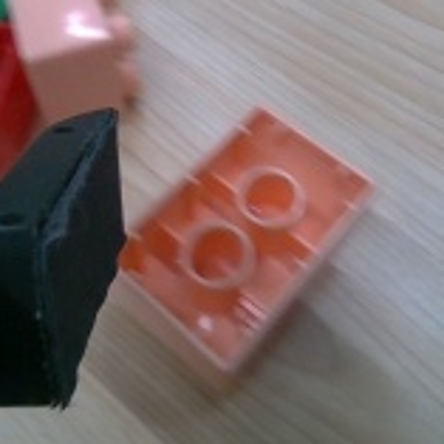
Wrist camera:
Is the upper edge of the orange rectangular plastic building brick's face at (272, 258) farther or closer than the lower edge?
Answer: Farther.
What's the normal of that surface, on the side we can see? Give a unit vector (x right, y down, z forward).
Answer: (0.03, -0.38, -0.92)
